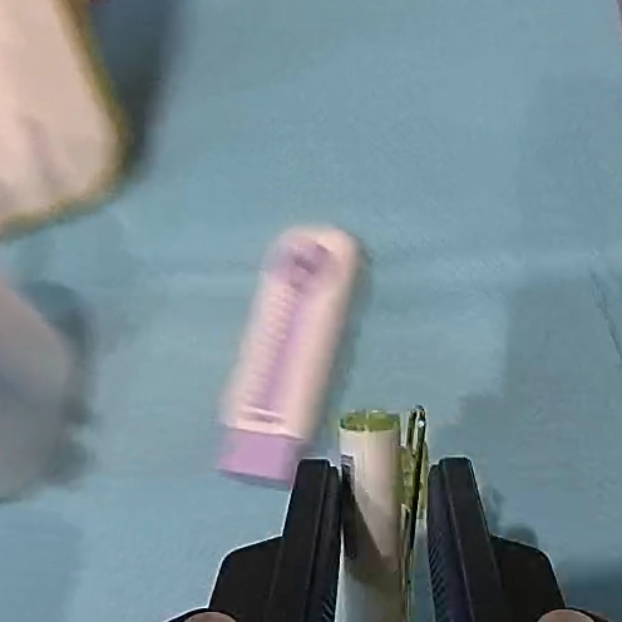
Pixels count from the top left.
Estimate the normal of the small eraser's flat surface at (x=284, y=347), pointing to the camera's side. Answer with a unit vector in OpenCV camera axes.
[-0.31, -0.48, -0.82]
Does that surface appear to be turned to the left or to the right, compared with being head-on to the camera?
To the left
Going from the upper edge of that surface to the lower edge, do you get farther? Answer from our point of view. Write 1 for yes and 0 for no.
0
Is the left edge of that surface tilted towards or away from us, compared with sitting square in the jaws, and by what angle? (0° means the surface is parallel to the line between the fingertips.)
Away from us by 14 degrees
